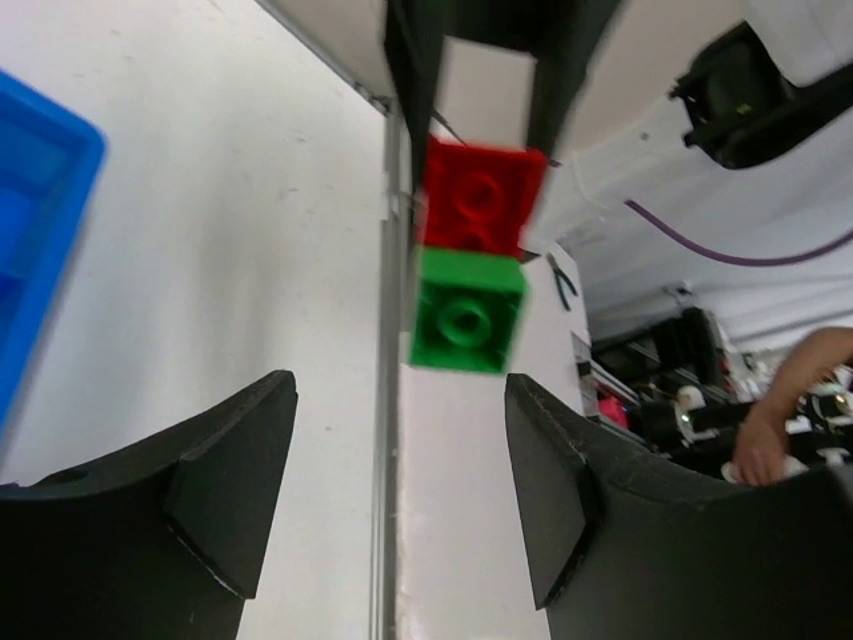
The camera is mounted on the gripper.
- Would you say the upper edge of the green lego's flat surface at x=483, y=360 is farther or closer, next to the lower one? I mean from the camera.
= closer
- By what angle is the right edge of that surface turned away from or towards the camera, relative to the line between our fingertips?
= away by 1 deg
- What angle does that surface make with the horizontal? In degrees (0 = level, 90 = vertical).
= 67 deg
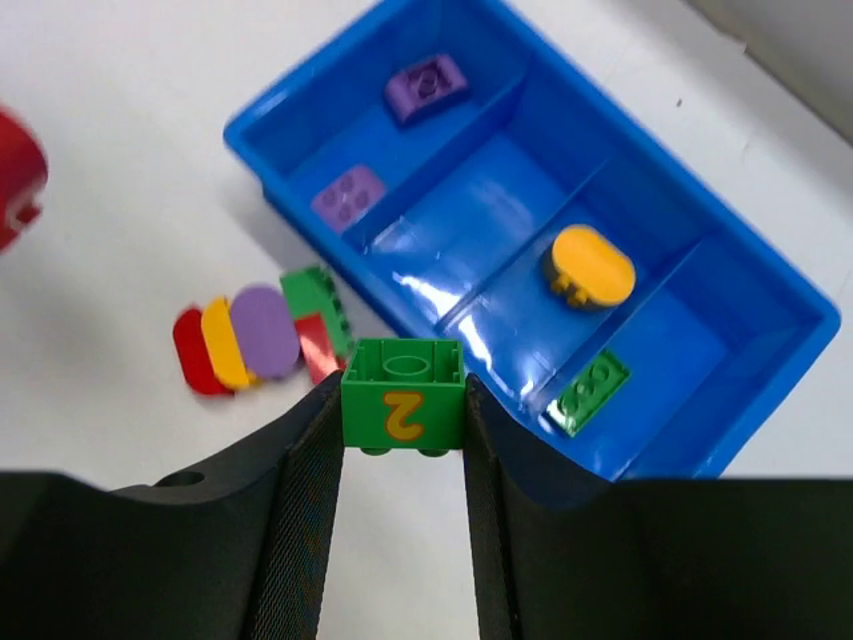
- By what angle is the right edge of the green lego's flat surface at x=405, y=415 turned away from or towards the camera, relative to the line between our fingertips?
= 0 deg
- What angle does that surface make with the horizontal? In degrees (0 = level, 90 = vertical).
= 24 deg
